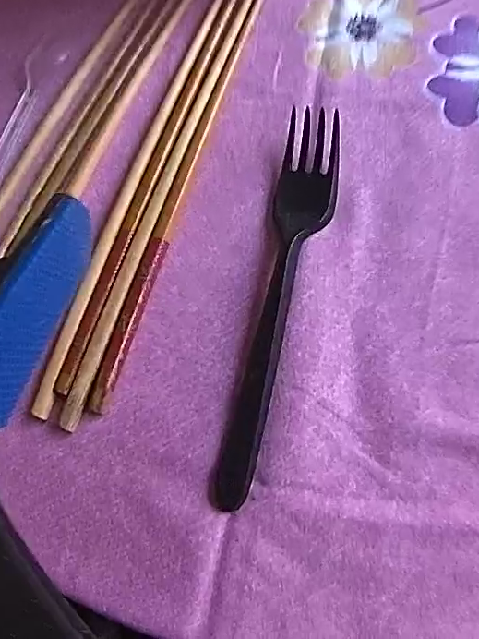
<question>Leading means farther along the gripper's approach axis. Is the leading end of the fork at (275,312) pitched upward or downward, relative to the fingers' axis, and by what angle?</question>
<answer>41° upward</answer>
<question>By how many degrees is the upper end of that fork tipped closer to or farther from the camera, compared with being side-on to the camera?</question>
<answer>8° farther from the camera</answer>
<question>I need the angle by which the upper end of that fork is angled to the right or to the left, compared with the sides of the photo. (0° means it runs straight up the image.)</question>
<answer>14° to the right</answer>
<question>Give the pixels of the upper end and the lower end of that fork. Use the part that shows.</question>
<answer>(324,107) and (224,511)</answer>
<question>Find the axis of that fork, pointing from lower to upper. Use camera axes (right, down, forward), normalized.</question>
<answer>x=0.25, y=-0.96, z=0.09</answer>
